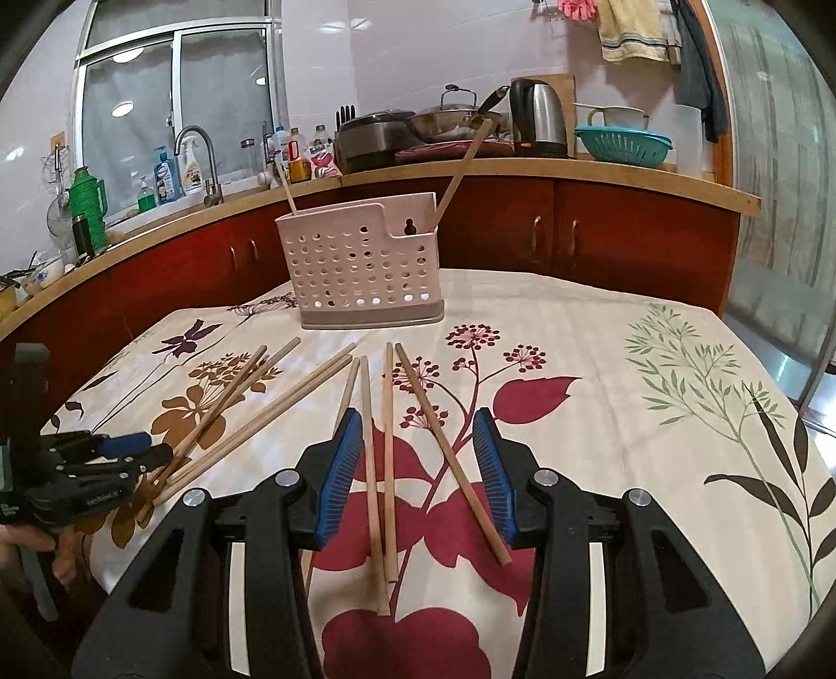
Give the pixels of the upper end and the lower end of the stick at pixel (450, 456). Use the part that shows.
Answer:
(396, 344) and (506, 565)
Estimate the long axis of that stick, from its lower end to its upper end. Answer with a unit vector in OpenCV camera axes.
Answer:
(-0.28, -0.47, 0.84)
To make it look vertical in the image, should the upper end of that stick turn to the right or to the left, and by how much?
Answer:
turn it right by 26 degrees
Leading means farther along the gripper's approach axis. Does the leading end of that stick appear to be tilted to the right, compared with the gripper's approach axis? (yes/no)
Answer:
no
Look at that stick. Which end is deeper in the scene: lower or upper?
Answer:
upper
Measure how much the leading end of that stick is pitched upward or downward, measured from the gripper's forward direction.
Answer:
up by 14 degrees
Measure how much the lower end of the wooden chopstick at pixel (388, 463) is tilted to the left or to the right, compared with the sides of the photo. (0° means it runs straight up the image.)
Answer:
right by 1 degree
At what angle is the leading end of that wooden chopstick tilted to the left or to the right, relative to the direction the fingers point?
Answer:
left by 5 degrees
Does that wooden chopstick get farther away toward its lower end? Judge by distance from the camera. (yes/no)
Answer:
no
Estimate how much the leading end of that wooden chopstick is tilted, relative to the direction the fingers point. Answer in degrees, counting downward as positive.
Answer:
-15
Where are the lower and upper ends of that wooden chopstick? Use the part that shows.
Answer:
(392, 582) and (387, 342)
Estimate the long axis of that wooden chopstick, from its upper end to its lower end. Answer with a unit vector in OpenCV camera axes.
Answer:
(0.08, 0.50, -0.86)
